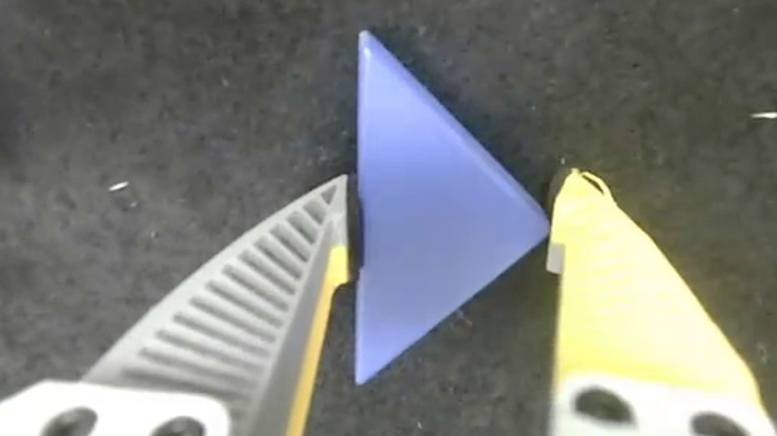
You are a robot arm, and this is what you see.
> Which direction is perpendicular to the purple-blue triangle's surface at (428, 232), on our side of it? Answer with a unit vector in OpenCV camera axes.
(-0.04, 0.52, -0.86)
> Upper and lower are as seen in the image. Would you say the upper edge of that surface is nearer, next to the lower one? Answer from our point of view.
yes
